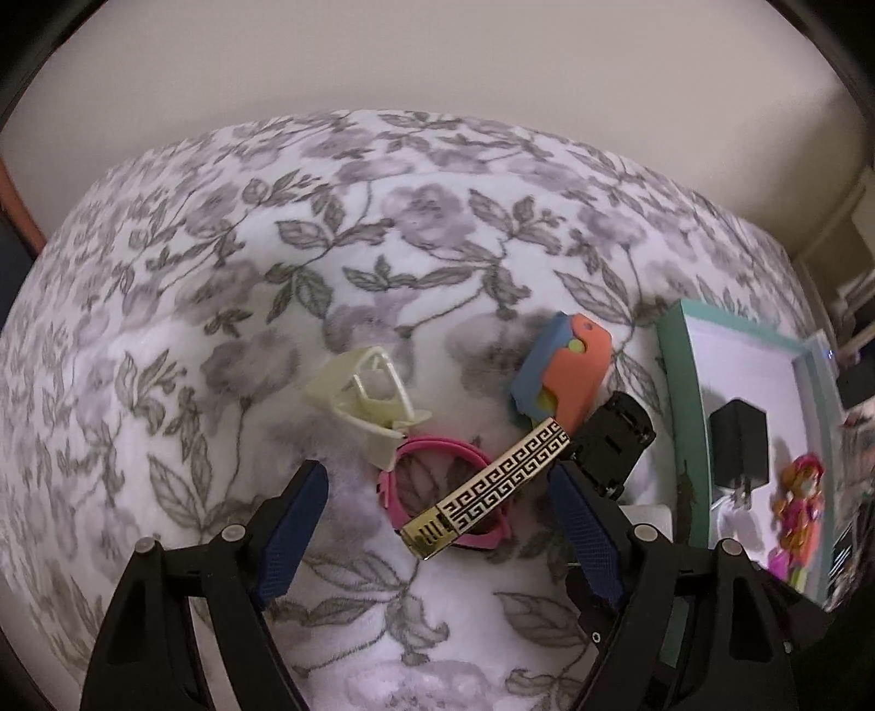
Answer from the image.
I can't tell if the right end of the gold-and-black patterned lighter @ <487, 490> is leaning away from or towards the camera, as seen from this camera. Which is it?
away from the camera

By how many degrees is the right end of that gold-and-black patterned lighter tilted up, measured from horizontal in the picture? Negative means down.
39

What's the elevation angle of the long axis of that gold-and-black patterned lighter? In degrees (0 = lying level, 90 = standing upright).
8 degrees

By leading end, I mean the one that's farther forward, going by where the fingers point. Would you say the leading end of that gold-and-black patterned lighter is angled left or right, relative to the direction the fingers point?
right

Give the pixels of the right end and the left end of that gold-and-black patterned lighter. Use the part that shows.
<561, 425> and <409, 549>

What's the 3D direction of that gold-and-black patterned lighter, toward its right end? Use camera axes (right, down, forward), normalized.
(0.79, -0.45, 0.42)

